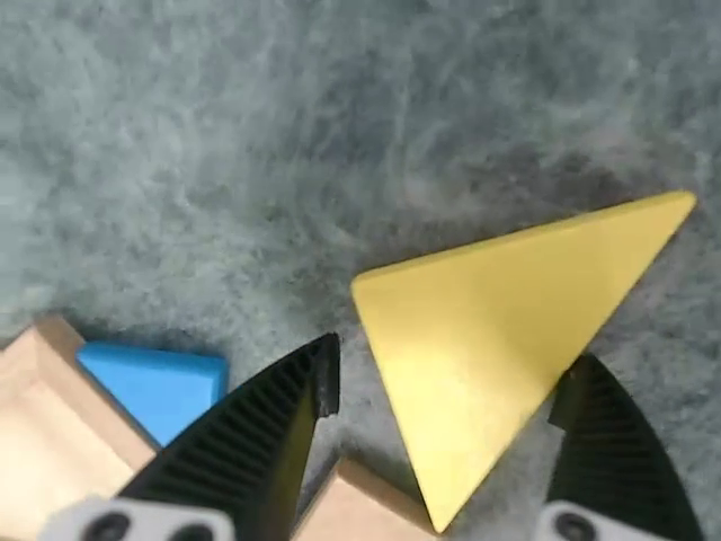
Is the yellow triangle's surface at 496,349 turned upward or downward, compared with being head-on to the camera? Downward
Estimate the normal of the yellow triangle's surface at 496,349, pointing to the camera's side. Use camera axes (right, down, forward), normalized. x=-0.18, y=0.31, z=-0.93
